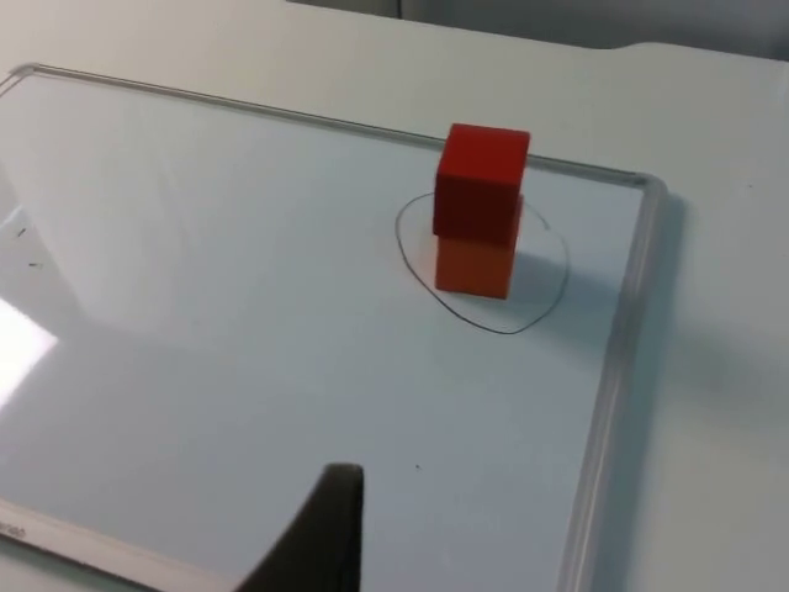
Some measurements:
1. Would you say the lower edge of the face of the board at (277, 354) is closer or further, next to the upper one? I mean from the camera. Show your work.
Normal (right, down, forward): (-0.02, -0.68, -0.74)
Result: Closer
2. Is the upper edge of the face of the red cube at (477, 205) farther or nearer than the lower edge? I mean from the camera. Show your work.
Normal (right, down, forward): (-0.20, 0.75, -0.63)
Result: Nearer
